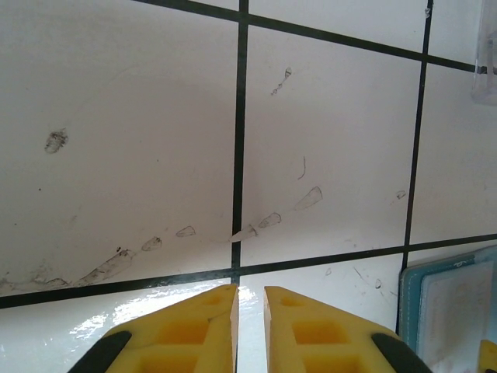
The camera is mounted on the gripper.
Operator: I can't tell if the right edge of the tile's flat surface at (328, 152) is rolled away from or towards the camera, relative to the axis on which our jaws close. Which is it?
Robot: away
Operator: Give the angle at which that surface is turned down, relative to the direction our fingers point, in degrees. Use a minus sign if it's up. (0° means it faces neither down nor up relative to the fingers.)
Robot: -19
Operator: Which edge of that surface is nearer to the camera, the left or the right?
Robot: left
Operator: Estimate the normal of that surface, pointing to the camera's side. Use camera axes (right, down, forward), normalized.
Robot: [0.40, 0.12, -0.91]
